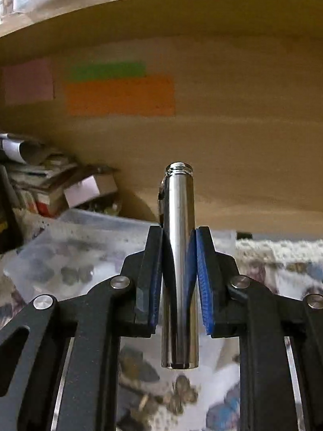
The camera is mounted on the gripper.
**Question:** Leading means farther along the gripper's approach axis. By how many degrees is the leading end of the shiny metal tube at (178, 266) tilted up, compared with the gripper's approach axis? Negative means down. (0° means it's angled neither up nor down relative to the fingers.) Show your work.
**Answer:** Ends: upper (176, 162); lower (180, 368)
Axis, lower to upper (right, down, forward): (0.01, -0.89, 0.45)
Fingers: (0.06, -0.41, 0.91)
Result: 39

